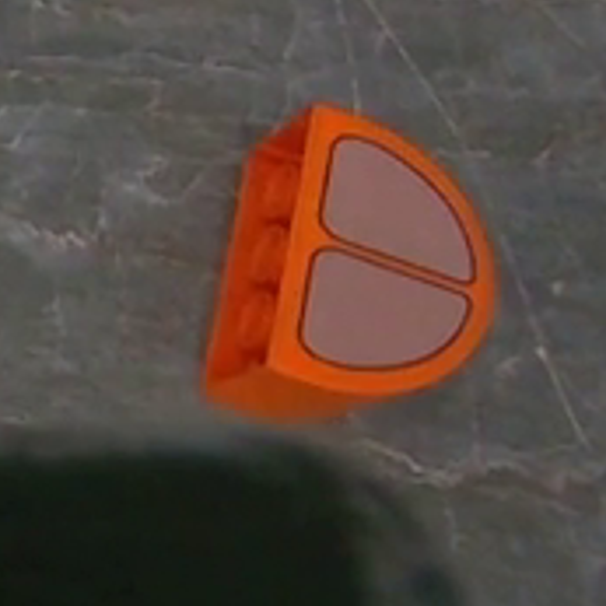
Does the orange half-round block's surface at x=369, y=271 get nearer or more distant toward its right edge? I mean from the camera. More distant.
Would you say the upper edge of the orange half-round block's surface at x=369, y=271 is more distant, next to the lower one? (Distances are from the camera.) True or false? True.
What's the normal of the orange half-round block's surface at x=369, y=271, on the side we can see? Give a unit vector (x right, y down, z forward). [0.43, -0.29, -0.86]
